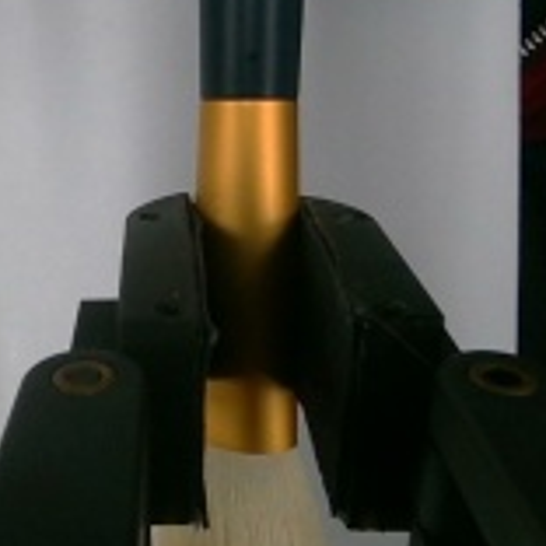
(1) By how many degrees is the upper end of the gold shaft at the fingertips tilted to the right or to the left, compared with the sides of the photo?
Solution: to the left by 1 deg
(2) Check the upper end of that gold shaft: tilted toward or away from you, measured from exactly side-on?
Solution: toward me
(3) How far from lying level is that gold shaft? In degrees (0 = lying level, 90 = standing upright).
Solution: 1 deg
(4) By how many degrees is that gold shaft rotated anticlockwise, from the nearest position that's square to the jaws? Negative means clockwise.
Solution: 2
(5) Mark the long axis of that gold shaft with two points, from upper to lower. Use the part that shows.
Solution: (x=247, y=100) and (x=253, y=453)
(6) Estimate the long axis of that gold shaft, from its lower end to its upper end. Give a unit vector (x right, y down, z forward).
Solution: [-0.01, -0.97, -0.24]
